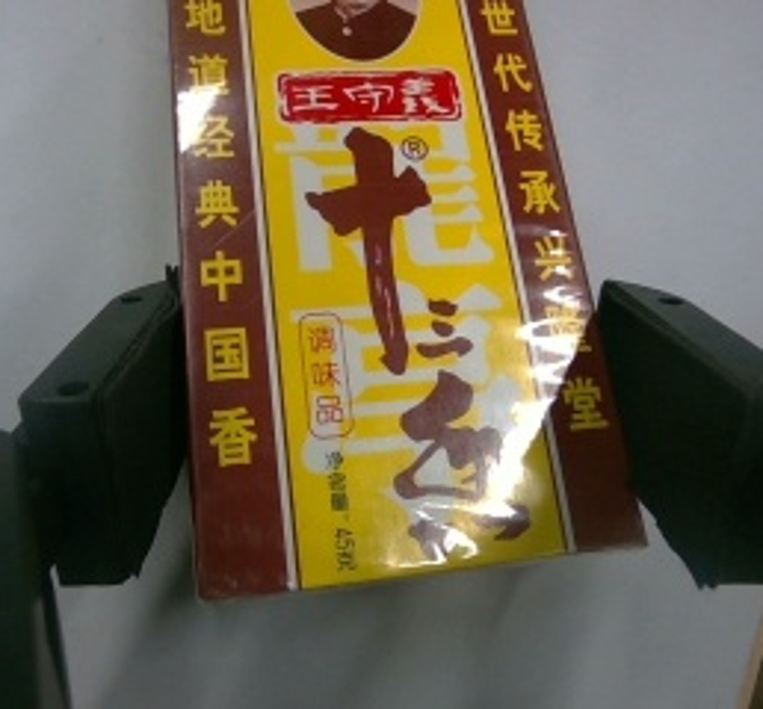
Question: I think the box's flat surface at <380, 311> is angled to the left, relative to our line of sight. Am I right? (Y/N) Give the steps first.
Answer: Normal (right, down, forward): (0.16, -0.27, -0.95)
Result: N

